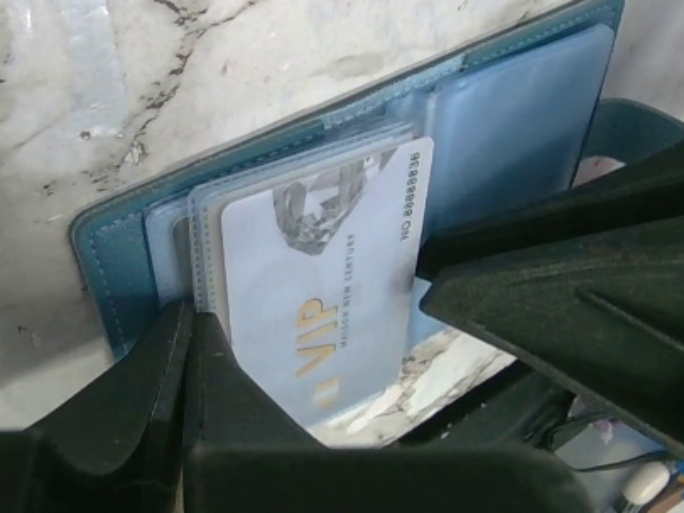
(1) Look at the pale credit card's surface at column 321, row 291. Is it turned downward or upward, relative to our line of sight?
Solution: Down
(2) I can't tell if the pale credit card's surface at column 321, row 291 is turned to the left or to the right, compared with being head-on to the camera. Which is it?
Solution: Right
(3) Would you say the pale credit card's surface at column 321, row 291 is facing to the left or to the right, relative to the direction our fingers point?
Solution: Right
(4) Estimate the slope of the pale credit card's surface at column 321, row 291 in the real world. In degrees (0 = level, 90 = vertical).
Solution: 4°
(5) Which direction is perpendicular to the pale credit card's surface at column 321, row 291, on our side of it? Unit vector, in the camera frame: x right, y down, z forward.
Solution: [0.59, 0.54, -0.60]
